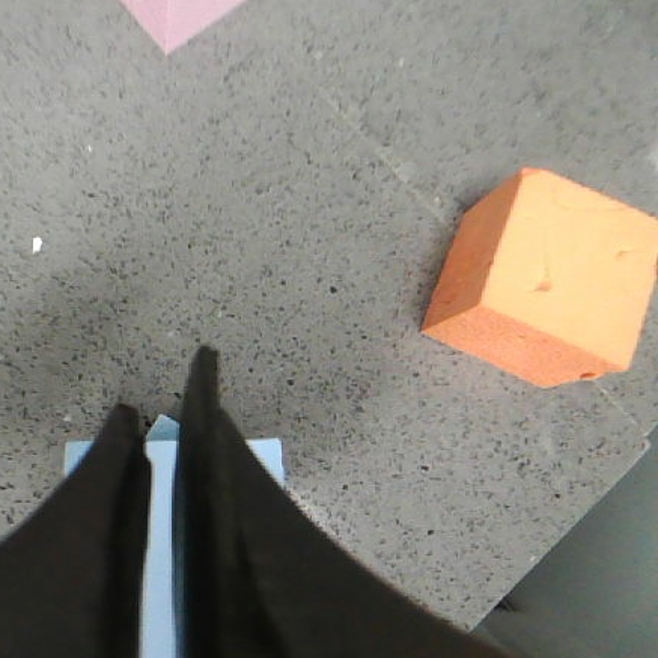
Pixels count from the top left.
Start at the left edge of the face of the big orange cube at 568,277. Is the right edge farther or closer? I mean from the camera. farther
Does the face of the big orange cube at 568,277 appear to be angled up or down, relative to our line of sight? up
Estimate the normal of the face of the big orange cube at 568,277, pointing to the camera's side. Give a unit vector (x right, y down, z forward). [0.25, -0.20, -0.95]
